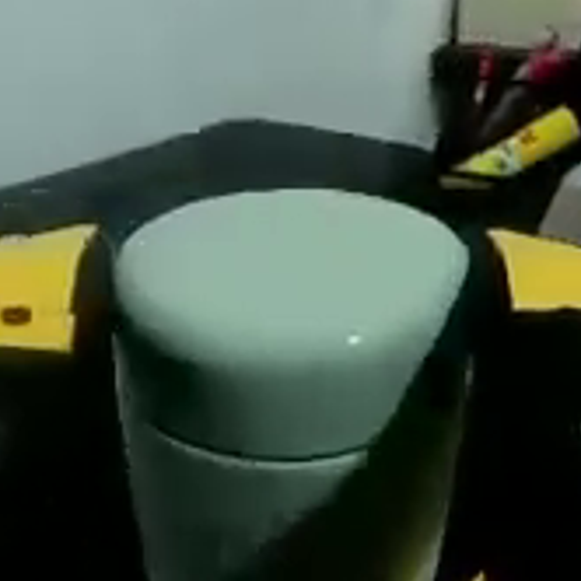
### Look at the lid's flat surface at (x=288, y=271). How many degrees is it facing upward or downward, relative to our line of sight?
Up by 56 degrees

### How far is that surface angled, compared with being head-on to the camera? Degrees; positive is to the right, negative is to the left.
1

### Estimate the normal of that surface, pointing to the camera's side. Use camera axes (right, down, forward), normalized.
x=0.01, y=-0.82, z=-0.58

